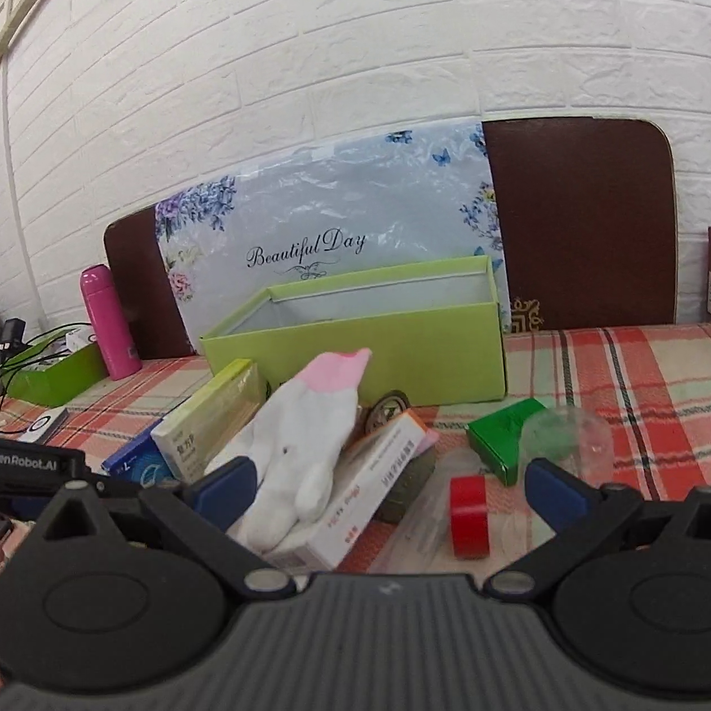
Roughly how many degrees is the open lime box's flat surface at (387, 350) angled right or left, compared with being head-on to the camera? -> Left by 15°.
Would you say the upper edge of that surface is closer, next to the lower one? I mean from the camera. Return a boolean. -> True
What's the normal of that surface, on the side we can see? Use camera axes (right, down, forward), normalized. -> (-0.30, 0.48, -0.83)
